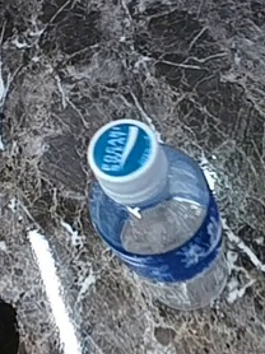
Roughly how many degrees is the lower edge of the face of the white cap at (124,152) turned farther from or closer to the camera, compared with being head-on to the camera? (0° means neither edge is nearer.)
28 degrees closer to the camera
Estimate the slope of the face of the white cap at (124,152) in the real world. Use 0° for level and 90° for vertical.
1 degree
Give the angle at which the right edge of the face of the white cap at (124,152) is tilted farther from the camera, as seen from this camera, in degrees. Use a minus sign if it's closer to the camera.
-12
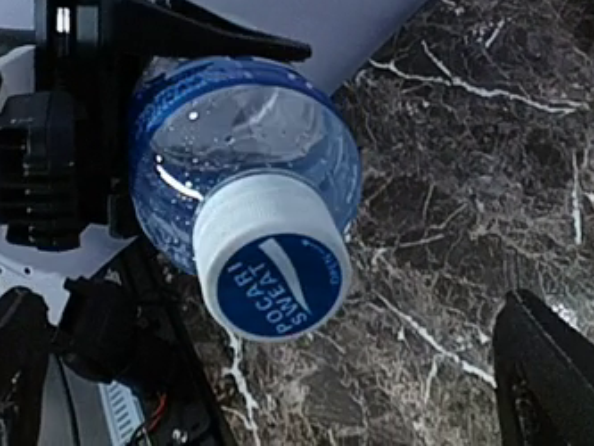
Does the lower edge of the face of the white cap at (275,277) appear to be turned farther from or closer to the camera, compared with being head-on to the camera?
farther from the camera
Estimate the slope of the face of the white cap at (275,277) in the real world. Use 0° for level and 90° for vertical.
72 degrees
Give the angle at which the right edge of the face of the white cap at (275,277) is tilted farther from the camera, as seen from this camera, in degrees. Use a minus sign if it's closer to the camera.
10
